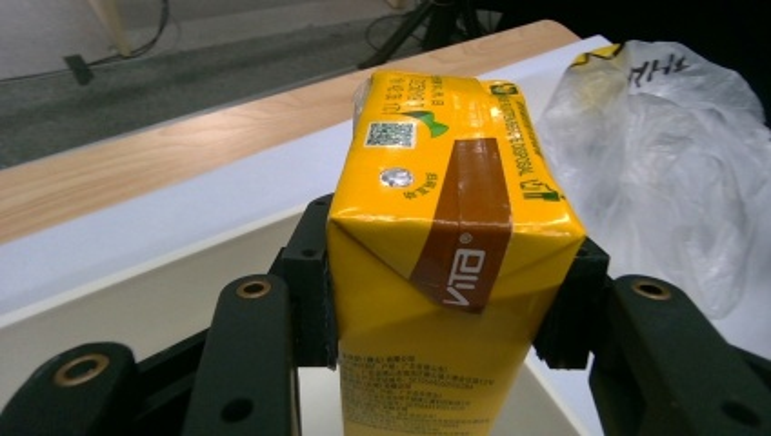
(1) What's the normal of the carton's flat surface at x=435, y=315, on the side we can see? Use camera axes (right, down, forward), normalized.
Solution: x=-0.07, y=0.57, z=-0.82
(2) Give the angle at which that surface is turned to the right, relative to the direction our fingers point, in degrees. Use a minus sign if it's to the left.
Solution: -4
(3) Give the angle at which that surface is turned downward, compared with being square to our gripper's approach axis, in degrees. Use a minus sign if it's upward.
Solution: 17
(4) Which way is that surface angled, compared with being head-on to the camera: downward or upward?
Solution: Down.
